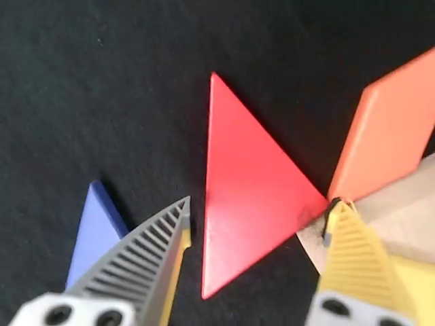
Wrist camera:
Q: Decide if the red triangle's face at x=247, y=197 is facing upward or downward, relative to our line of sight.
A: Downward
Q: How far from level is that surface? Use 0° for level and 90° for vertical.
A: 1 degree
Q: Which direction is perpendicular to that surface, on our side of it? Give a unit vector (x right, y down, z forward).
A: (-0.10, 0.25, -0.96)
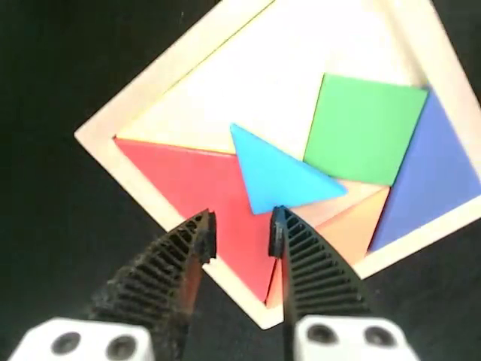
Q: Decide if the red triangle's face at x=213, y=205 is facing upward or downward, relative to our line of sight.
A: Downward
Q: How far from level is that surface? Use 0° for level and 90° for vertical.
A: 2 degrees
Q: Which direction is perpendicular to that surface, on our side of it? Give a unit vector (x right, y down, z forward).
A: (0.00, 0.44, -0.90)
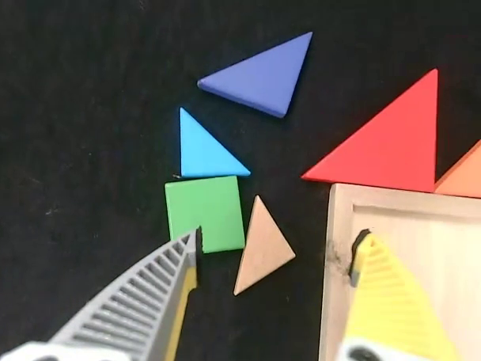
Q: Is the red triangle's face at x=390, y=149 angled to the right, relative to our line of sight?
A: Yes
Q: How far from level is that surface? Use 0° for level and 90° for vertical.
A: 1 degree
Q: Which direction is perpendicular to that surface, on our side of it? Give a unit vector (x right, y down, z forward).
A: (0.12, -0.13, -0.98)
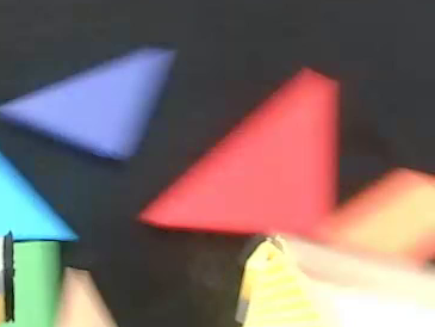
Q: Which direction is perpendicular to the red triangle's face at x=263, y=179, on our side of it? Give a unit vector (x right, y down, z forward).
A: (0.39, -0.24, -0.89)
